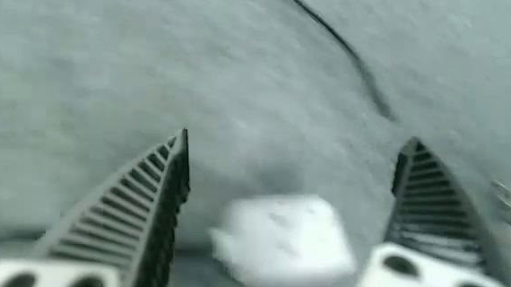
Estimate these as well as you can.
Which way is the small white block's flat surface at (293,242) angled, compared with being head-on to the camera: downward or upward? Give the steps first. Normal (right, down, forward): [0.44, -0.45, -0.78]
Result: up
